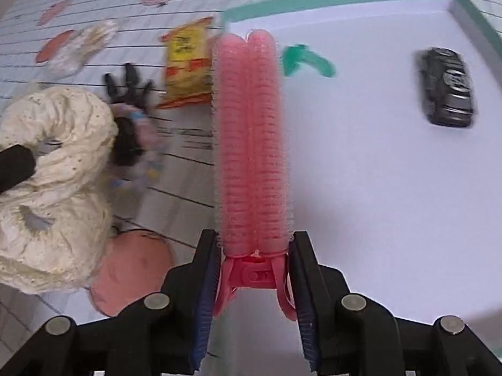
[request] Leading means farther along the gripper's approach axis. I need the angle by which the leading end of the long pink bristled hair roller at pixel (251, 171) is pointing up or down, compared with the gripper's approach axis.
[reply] up by 69°
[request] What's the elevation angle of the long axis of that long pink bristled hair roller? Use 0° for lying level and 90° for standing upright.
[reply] 25°
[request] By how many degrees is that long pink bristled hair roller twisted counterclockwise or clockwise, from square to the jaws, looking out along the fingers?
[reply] counterclockwise by 3°
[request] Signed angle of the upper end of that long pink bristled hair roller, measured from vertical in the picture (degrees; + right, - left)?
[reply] -3
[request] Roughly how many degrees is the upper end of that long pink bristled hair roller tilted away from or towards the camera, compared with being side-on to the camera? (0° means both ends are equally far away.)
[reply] away from the camera by 4°
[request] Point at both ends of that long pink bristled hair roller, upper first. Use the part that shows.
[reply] (244, 30) and (259, 312)
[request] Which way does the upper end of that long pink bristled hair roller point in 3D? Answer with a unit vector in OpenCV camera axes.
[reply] x=-0.05, y=-1.00, z=0.01
